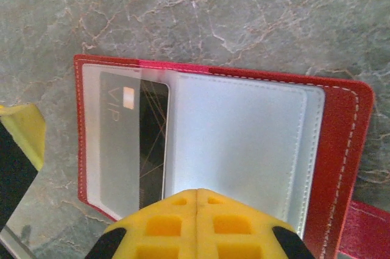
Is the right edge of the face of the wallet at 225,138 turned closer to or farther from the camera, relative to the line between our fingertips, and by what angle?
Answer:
closer by 33 degrees
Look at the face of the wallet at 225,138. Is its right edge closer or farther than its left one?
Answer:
closer
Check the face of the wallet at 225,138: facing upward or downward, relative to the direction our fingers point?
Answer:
up
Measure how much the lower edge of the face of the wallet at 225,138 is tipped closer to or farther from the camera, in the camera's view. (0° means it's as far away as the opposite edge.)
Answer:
farther by 16 degrees
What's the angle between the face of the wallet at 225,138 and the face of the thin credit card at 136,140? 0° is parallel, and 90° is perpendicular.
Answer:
2 degrees
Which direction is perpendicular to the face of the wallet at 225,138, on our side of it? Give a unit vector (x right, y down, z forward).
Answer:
[-0.55, 0.21, -0.81]
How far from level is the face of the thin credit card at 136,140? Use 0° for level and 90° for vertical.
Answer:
2 degrees
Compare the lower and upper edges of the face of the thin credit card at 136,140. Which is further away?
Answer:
lower
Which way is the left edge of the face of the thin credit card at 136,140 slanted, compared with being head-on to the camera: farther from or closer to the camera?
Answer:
farther
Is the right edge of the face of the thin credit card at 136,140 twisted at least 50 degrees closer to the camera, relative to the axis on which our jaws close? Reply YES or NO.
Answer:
NO
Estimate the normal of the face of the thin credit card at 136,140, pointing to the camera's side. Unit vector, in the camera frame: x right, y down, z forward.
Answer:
[-0.58, 0.21, -0.78]
